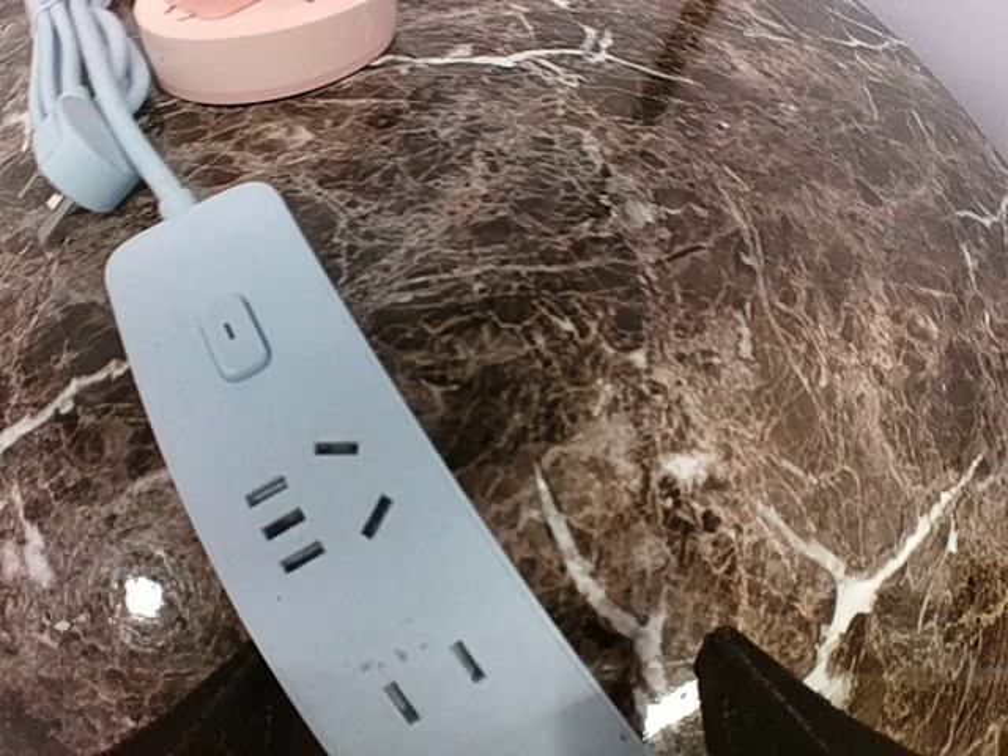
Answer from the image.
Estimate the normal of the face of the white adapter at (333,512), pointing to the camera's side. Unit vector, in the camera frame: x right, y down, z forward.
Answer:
x=0.18, y=-0.40, z=-0.90
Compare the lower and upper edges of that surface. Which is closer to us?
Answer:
lower
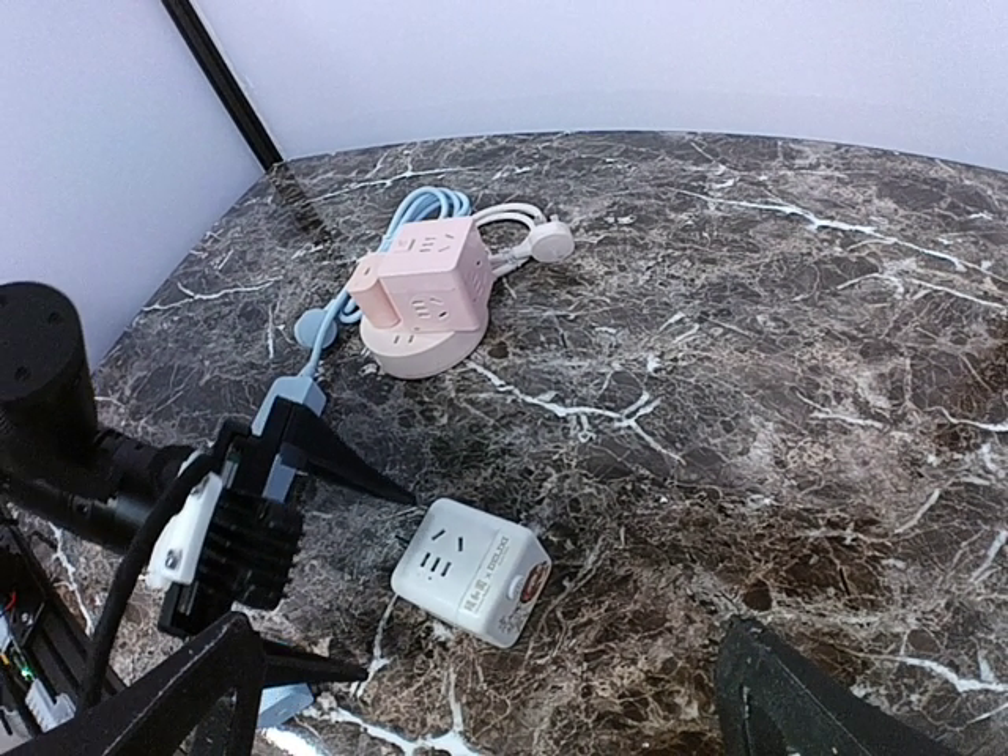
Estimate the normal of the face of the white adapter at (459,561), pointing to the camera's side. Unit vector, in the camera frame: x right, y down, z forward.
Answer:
x=-0.29, y=-0.61, z=-0.74
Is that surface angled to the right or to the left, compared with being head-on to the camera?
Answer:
left
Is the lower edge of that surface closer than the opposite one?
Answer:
yes
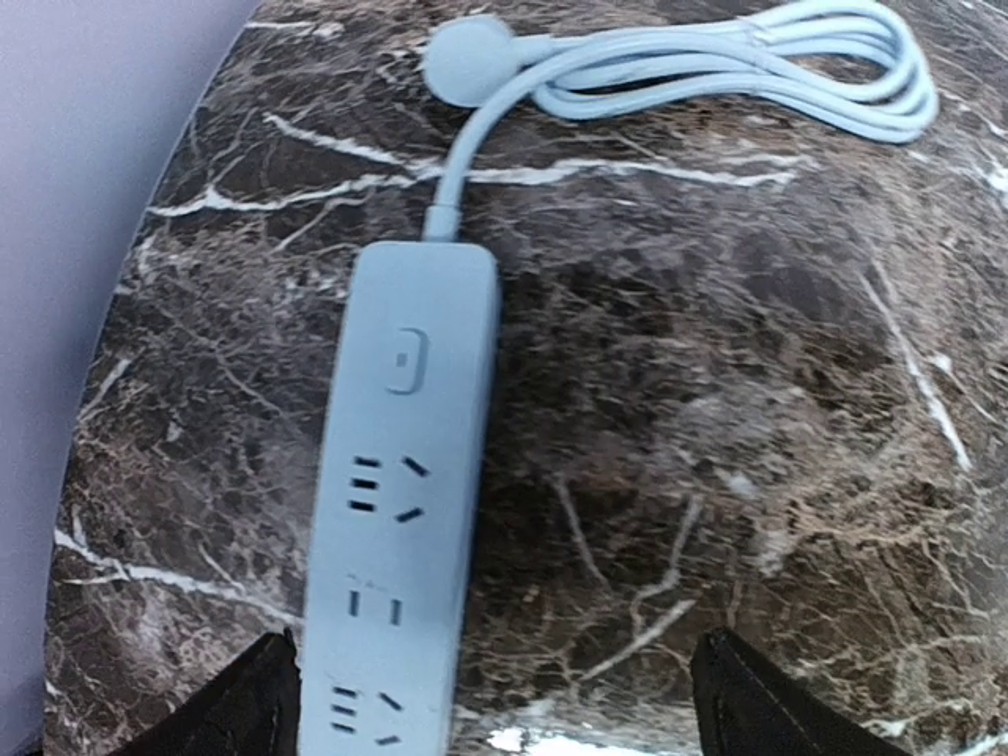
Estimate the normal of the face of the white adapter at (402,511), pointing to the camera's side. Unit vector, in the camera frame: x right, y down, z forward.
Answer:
x=-0.10, y=-0.19, z=-0.98
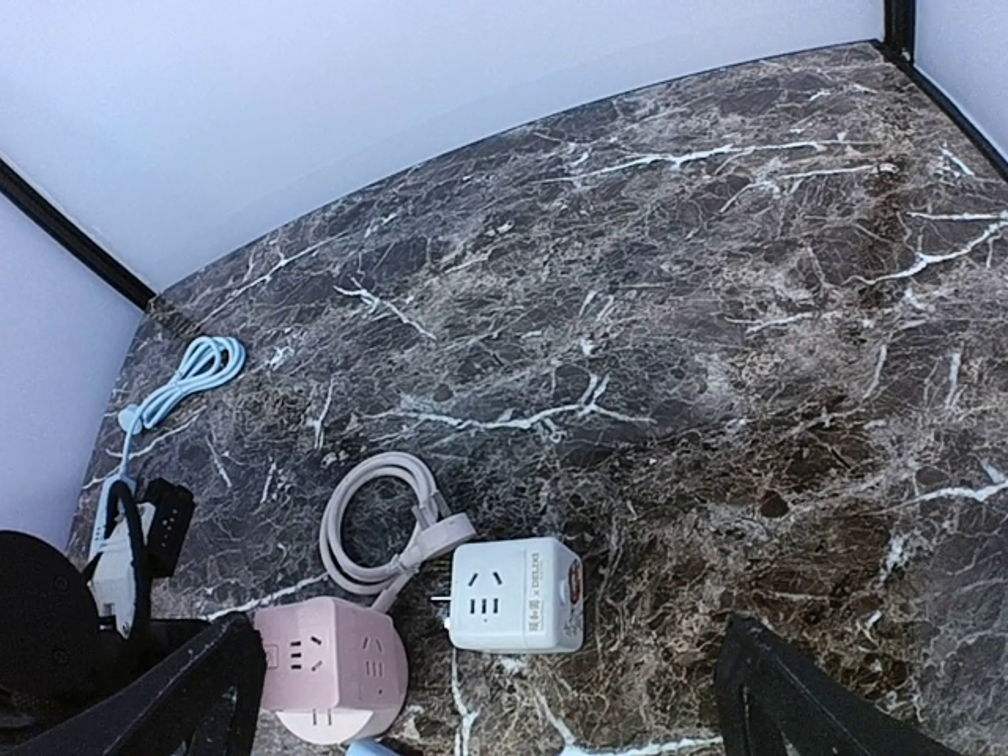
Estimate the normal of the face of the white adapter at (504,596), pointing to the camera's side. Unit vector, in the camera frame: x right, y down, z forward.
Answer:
x=-0.40, y=-0.51, z=-0.76
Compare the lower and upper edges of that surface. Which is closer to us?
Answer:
lower
